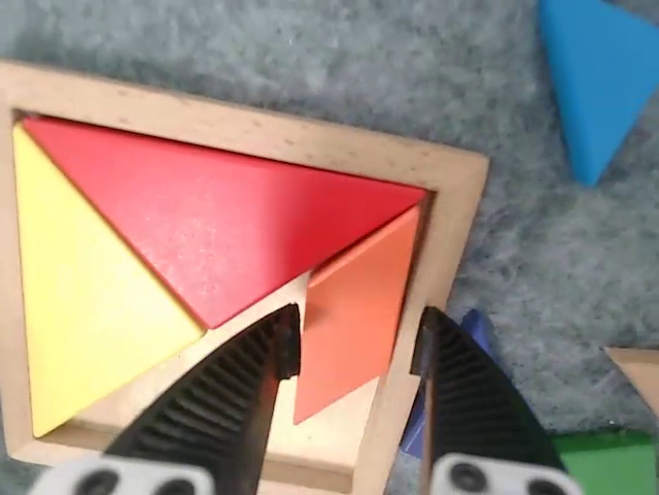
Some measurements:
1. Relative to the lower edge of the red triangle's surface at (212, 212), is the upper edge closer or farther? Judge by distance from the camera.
Closer.
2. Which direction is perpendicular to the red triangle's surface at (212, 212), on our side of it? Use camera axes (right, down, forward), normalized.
x=-0.04, y=0.38, z=-0.92
